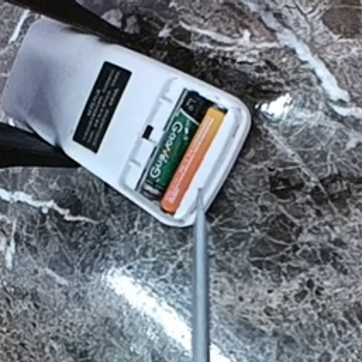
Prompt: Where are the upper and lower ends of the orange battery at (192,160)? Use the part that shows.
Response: (219,109) and (166,212)

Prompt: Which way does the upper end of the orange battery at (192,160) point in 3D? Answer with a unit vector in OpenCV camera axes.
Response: (0.44, -0.88, -0.16)

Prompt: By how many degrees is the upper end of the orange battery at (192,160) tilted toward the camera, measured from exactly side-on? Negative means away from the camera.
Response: 7

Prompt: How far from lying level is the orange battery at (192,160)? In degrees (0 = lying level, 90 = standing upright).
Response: 1°

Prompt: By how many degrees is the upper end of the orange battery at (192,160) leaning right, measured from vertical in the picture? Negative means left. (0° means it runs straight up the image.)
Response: 27

